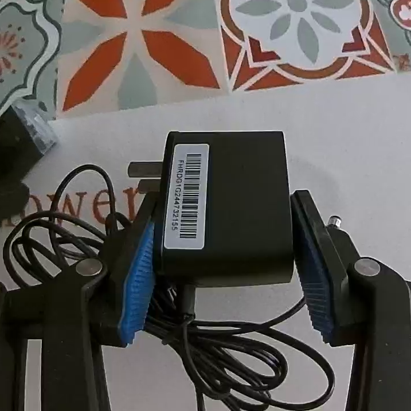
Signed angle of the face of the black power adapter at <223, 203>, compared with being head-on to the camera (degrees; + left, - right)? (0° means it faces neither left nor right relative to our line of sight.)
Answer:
3
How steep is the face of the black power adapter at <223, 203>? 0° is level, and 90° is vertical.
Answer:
21 degrees
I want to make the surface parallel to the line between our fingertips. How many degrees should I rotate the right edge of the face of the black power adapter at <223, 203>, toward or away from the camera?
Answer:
turn it away from the camera by 2 degrees
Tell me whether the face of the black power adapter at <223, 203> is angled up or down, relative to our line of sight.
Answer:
up
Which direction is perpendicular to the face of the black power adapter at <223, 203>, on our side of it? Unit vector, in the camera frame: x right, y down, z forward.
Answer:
[-0.09, -0.42, -0.90]
